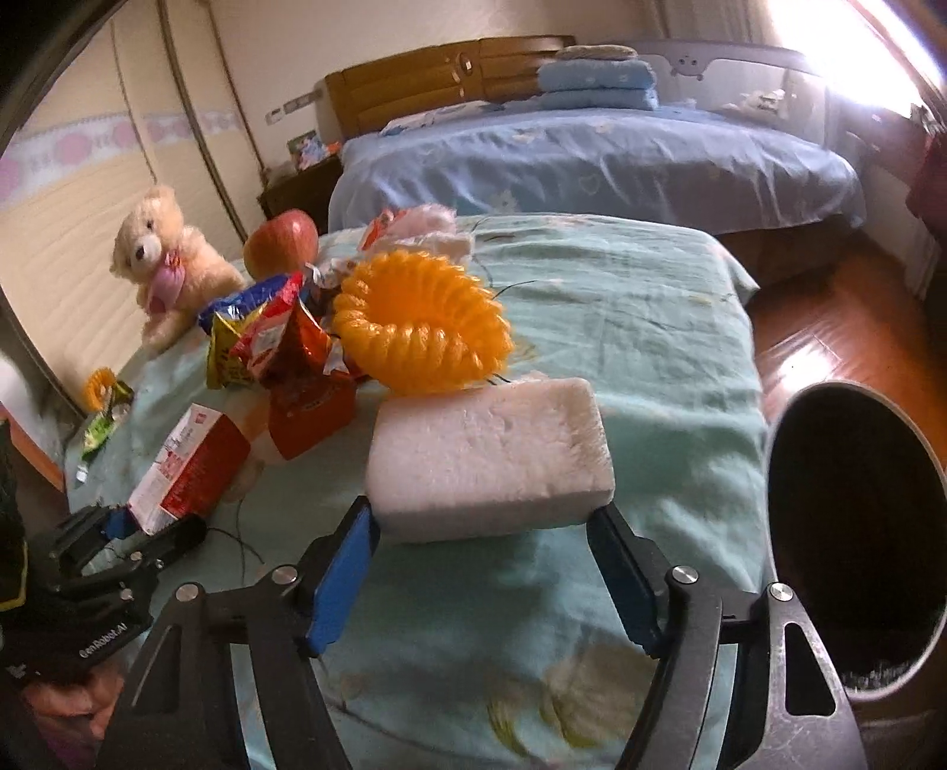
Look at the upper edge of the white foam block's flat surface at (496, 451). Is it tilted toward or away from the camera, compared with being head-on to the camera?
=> away from the camera
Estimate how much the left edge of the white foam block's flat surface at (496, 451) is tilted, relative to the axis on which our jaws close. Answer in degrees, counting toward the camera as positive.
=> -8
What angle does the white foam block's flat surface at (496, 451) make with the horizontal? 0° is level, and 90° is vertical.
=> 4 degrees
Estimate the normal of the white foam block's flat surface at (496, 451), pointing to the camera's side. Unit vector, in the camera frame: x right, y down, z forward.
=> [-0.15, -0.68, -0.72]
